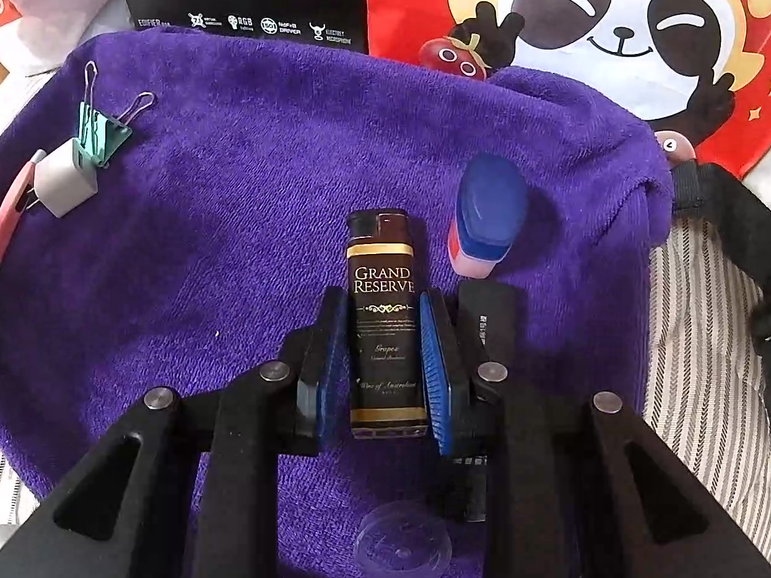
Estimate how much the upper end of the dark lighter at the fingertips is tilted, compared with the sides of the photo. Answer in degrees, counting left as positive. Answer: 4
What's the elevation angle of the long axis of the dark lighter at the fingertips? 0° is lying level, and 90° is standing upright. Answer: 0°.
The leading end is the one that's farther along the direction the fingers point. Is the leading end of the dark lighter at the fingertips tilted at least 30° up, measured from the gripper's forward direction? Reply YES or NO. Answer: YES
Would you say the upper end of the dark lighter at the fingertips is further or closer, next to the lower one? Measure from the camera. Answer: Further.
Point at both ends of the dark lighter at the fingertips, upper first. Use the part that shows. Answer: [375, 208] and [390, 438]
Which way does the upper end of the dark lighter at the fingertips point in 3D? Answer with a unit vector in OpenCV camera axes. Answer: (-0.06, -0.93, 0.35)
